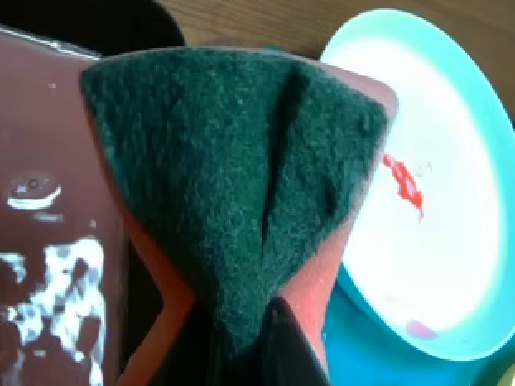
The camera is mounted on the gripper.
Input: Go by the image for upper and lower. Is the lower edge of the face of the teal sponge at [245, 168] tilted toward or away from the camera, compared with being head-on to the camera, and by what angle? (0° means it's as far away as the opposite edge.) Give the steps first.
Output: Normal (right, down, forward): [0.21, -0.14, -0.97]
Result: Toward the camera by 11°.
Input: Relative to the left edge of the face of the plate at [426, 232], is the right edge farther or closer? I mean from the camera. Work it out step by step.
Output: Normal (right, down, forward): [0.57, -0.19, -0.80]
Result: Farther.
